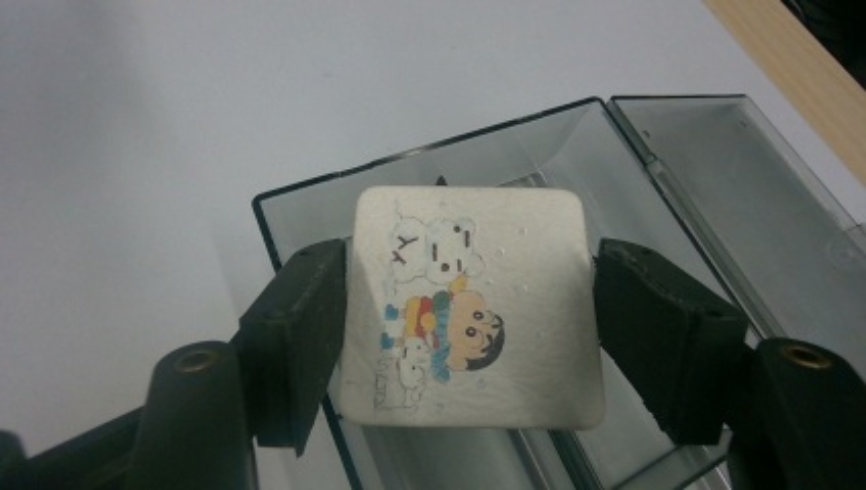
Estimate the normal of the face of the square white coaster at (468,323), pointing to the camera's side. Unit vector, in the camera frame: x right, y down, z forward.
x=0.00, y=-0.34, z=-0.94
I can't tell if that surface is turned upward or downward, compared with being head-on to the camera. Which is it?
up
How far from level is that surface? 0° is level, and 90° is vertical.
9°
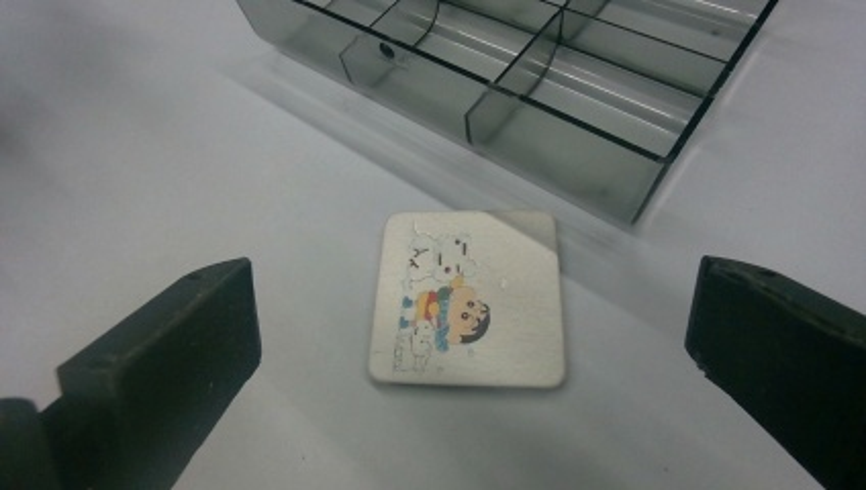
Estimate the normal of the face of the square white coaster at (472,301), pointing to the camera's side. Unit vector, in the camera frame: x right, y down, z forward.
x=-0.13, y=-0.42, z=-0.90
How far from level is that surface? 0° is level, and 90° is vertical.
1°
